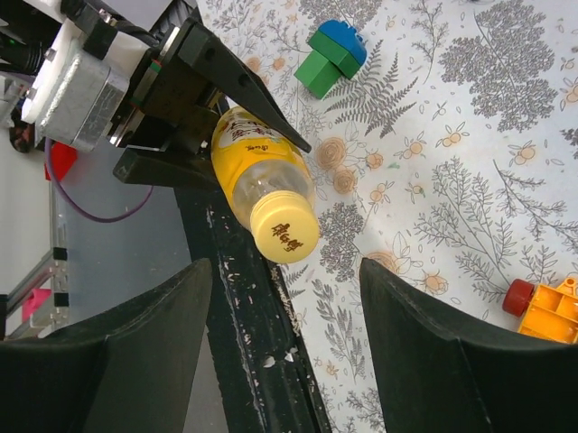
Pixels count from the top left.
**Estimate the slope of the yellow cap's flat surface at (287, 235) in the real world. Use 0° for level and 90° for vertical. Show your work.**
Normal (right, down, forward): (0.10, 0.40, -0.91)
Up: (-0.59, -0.20, -0.78)
Result: 55°

